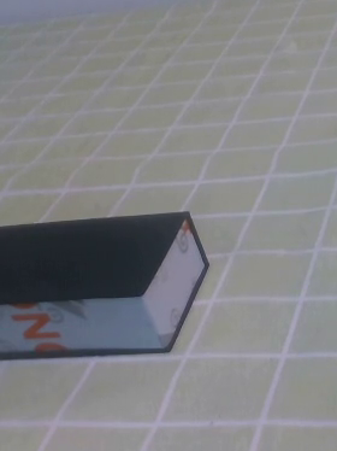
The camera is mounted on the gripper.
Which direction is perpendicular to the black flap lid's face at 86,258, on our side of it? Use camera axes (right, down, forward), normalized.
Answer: (-0.33, -0.78, -0.53)
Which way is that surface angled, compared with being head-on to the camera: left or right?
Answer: left
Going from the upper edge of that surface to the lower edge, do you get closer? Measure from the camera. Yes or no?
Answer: yes
